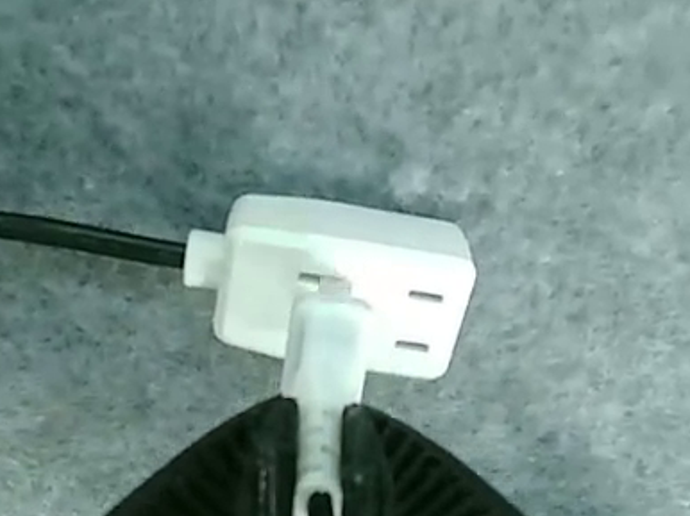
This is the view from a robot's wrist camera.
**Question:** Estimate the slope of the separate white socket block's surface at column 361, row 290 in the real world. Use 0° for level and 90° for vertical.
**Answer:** 3°.

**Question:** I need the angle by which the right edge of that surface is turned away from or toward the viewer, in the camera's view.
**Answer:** Away by 2°.

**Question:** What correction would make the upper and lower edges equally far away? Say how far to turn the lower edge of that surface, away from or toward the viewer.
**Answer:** Turn it toward the viewer by 32°.

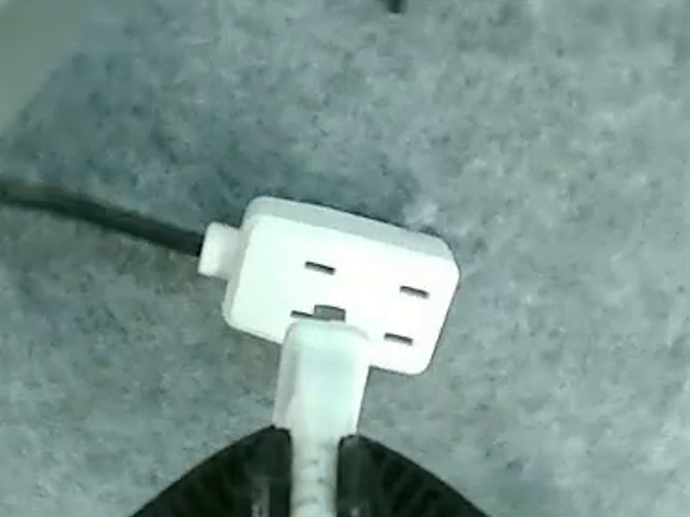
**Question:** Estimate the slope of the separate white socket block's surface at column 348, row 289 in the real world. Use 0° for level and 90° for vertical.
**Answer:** 4°.

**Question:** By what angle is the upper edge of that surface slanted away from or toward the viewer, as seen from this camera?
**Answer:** Toward by 22°.

